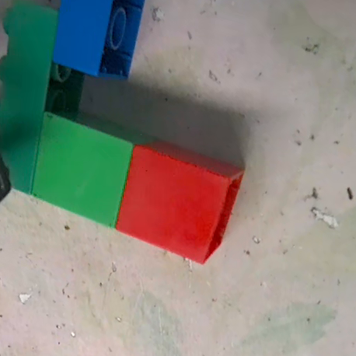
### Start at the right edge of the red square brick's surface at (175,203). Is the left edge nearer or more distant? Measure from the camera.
More distant.

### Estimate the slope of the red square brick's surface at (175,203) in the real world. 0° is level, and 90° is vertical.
2°.

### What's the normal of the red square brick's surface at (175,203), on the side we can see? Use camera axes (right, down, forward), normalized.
[-0.24, 0.07, -0.97]

